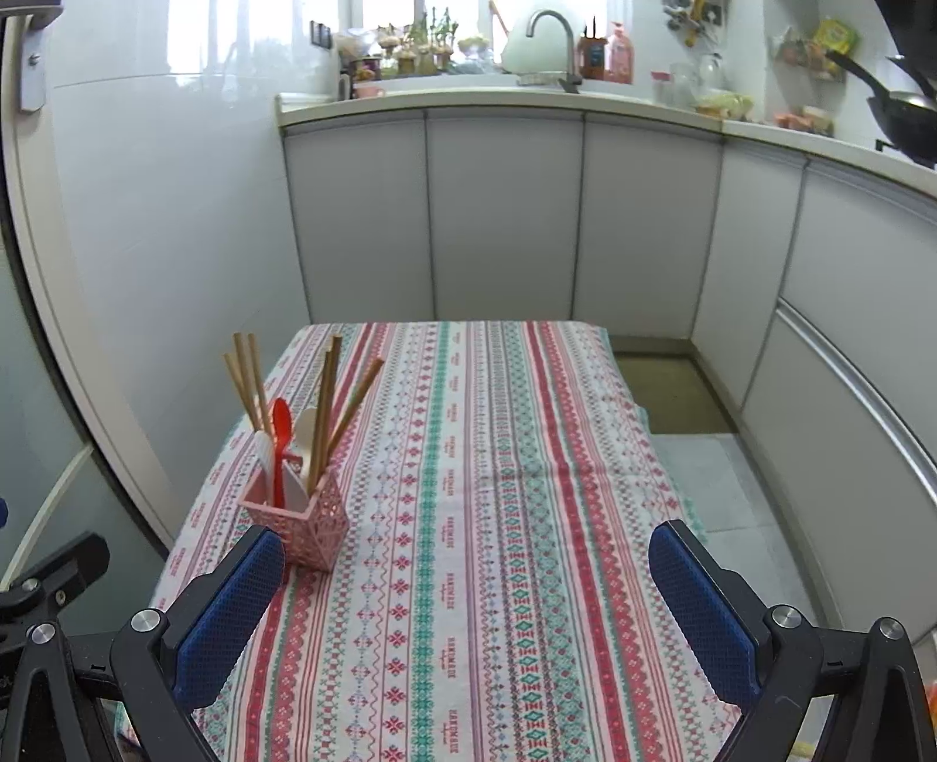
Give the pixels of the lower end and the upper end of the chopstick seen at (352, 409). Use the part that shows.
(325, 460) and (380, 358)
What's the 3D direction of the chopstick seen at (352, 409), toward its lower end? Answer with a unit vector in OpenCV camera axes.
[-0.53, 0.82, 0.20]
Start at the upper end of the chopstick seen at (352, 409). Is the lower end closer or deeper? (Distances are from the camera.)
deeper
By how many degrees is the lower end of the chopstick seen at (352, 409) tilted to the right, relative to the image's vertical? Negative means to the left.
-28
